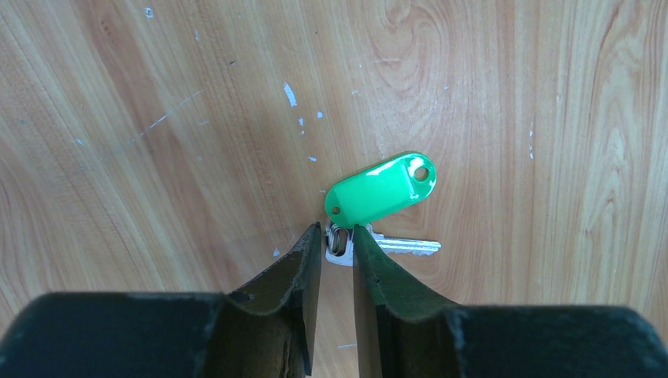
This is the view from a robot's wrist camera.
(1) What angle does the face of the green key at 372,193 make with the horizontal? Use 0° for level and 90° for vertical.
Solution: 3°.
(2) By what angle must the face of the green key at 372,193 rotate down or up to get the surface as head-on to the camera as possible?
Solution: Turn it up by 21°.
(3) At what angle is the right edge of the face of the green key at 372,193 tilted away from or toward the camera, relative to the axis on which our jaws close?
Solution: Away from the camera by 2°.
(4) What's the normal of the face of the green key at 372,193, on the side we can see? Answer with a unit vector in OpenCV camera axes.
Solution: x=0.02, y=0.34, z=-0.94
